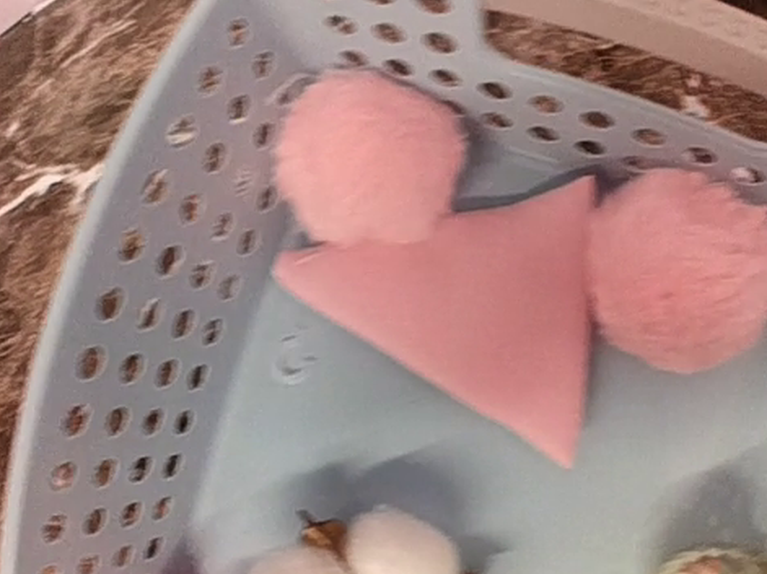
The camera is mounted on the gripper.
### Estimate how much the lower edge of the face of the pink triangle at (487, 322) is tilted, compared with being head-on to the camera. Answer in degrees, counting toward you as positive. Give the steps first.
Normal (right, down, forward): (-0.24, -0.12, -0.96)
Result: 4

